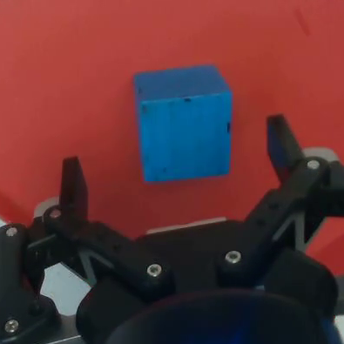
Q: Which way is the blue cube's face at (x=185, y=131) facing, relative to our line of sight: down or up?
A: Down.
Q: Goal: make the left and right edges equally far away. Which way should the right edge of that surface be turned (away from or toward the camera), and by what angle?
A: Turn it toward the camera by 10 deg.
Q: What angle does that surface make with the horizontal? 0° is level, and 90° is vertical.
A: 1 deg.
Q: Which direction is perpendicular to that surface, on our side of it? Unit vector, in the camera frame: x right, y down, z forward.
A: x=0.14, y=0.46, z=-0.88
